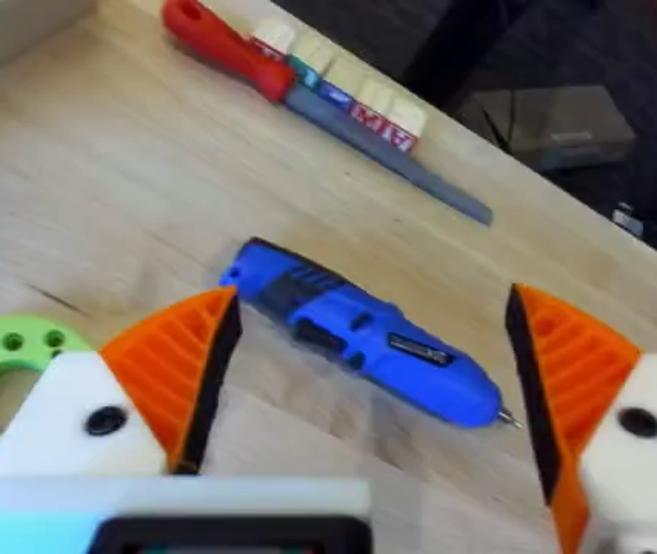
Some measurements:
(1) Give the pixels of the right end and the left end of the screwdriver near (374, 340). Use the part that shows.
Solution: (520, 429) and (234, 256)
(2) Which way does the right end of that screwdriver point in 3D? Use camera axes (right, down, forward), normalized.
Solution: x=0.85, y=0.52, z=0.05
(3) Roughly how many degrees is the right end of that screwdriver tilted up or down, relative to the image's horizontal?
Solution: down by 31°
